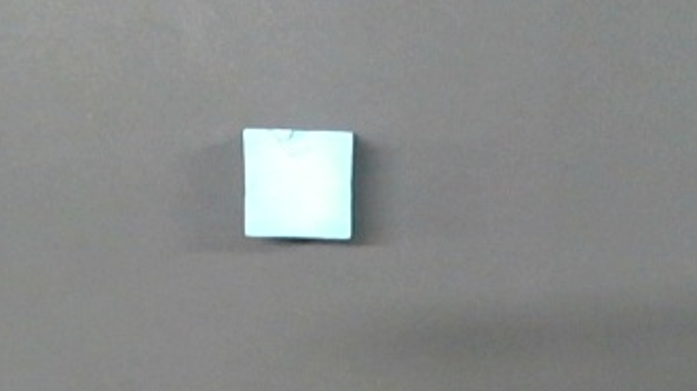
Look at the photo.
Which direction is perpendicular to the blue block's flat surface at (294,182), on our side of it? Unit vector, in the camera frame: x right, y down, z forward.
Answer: x=0.04, y=0.16, z=-0.99
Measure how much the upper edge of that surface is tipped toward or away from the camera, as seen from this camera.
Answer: 9 degrees toward.
